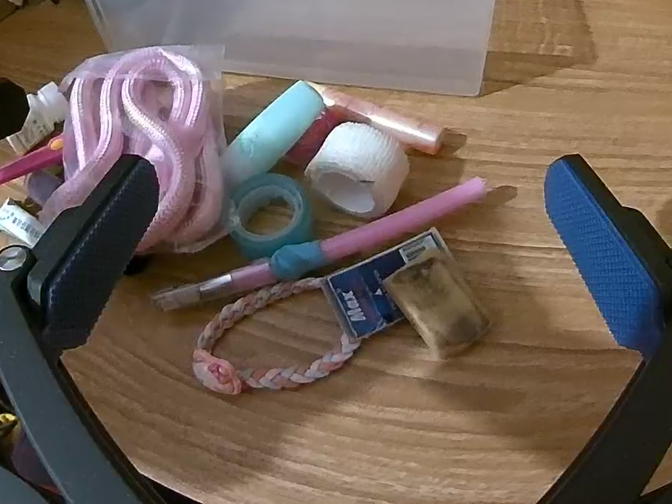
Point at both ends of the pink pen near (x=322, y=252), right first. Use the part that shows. (x=486, y=183) and (x=152, y=302)
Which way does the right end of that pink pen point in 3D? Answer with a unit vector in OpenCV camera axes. [0.93, -0.36, 0.00]
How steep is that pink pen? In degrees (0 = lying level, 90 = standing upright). 3°
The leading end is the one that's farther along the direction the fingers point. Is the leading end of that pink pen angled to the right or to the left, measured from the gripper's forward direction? right
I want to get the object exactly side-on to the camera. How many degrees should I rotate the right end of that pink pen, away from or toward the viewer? turn it 2° away from the viewer
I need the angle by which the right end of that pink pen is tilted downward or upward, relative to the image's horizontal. 20° up
